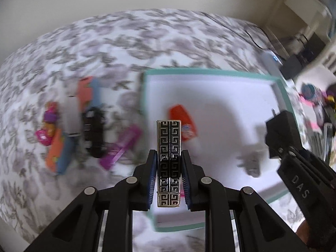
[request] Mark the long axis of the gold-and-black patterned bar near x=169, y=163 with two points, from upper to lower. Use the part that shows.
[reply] x=170, y=120 and x=168, y=207
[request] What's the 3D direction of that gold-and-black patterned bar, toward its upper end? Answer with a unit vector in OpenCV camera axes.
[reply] [0.02, -1.00, 0.09]
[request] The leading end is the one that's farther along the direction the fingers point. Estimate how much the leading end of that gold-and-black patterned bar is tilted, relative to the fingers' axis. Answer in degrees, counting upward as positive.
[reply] 66
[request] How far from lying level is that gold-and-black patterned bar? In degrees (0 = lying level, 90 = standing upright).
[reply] 13 deg.
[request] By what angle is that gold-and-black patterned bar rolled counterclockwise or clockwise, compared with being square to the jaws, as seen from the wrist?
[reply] CW by 1 deg.
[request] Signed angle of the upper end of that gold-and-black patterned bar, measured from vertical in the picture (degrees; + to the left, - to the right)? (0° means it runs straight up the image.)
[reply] -1
